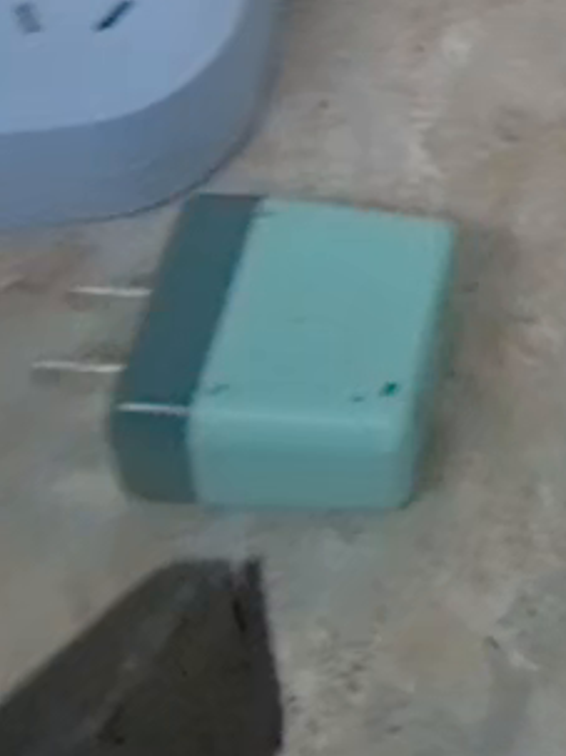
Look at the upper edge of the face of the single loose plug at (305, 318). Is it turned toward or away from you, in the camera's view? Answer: Away from me
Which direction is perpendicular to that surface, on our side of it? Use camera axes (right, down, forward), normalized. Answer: [-0.05, -0.51, -0.86]
